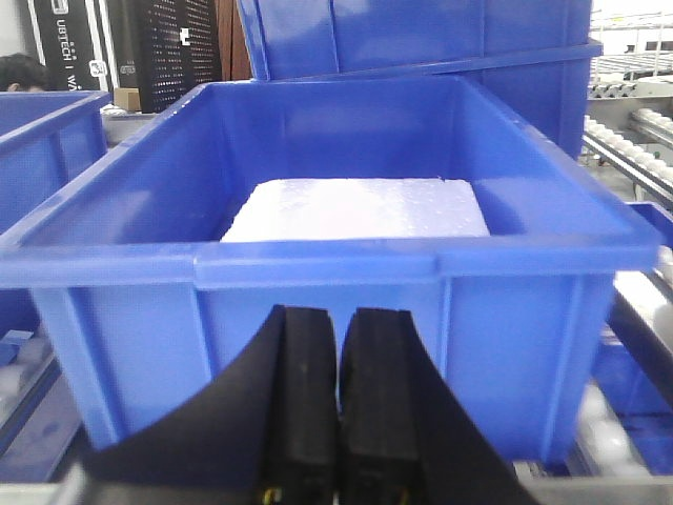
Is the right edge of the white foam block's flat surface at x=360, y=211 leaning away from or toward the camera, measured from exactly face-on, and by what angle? 4° toward the camera
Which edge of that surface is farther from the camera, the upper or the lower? the upper edge
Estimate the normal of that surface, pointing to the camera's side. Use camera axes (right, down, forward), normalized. x=-0.04, y=-0.89, z=-0.46
